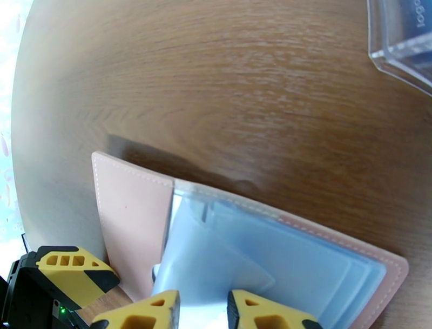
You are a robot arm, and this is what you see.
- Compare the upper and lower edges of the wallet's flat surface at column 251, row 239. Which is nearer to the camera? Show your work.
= Normal (right, down, forward): x=-0.48, y=0.19, z=-0.86
Result: Upper.
